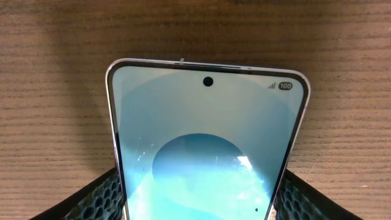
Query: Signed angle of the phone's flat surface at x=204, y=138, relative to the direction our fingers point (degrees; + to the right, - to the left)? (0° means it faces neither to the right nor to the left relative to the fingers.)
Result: -1
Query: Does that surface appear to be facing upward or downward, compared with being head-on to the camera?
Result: down
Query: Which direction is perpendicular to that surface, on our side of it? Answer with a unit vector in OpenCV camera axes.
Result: x=-0.03, y=0.43, z=-0.90
